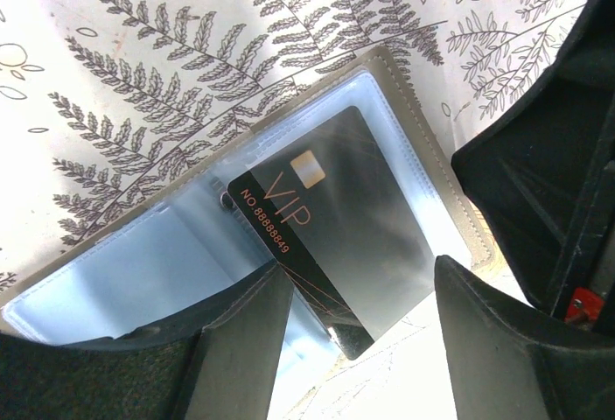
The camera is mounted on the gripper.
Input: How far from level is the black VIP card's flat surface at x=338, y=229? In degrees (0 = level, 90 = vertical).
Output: 12°.
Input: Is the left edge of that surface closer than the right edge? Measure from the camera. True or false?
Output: True.
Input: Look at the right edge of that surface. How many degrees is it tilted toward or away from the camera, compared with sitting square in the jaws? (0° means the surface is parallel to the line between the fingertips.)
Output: 28° away from the camera.
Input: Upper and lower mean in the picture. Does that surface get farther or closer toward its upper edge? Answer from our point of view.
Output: Closer.
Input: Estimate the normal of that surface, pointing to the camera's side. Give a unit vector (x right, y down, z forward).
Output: (0.32, 0.11, -0.94)
